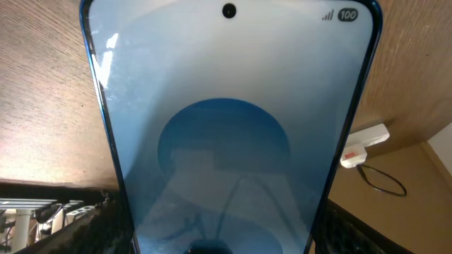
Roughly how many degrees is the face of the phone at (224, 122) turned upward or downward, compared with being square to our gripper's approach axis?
Down by 2°
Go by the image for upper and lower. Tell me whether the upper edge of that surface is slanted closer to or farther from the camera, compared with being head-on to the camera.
Closer
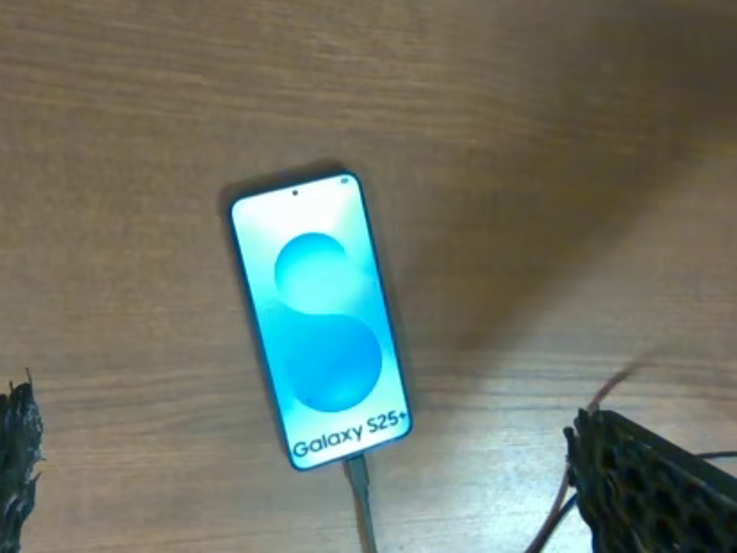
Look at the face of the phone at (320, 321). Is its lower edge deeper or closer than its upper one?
Deeper
